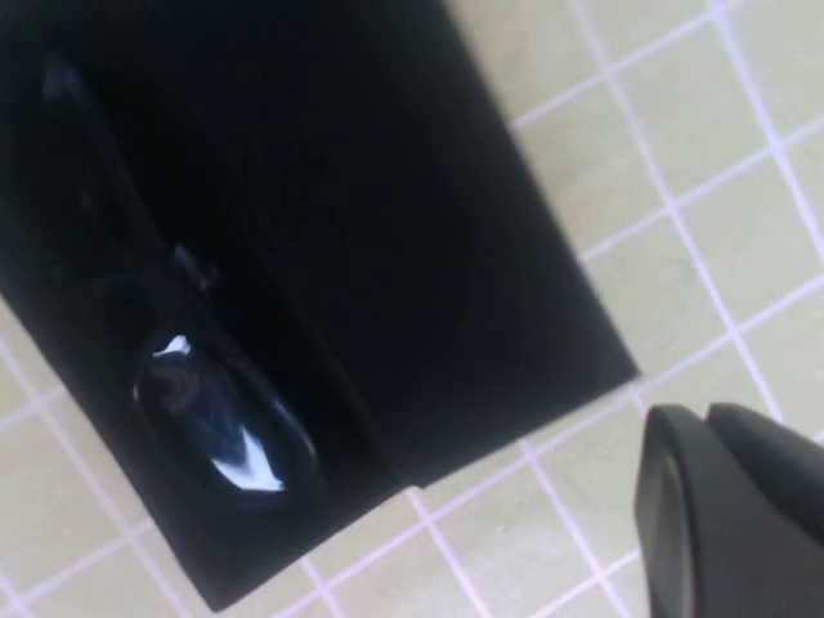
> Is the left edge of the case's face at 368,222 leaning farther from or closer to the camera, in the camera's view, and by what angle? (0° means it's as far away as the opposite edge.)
0°.
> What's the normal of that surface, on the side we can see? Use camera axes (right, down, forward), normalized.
(0.05, 0.18, -0.98)
